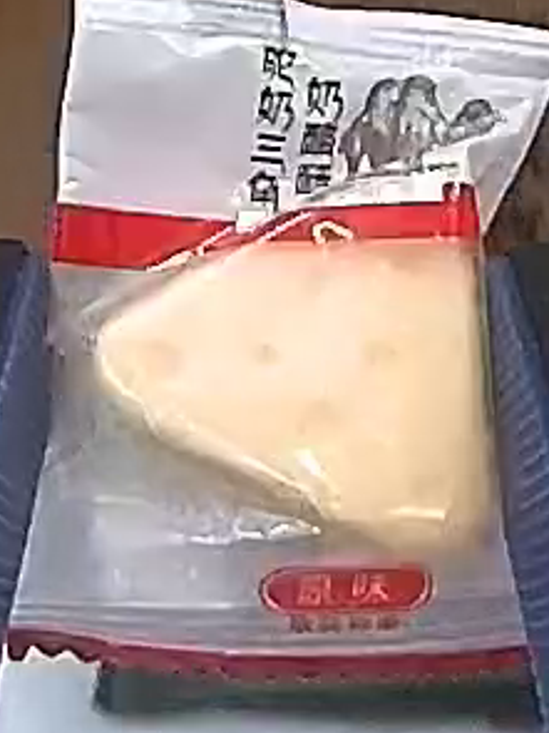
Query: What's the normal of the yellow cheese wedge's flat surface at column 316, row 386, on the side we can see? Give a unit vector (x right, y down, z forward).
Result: (-0.02, -0.33, -0.94)
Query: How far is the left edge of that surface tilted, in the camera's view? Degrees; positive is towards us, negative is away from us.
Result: 0
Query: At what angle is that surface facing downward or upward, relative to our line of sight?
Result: 18° up.
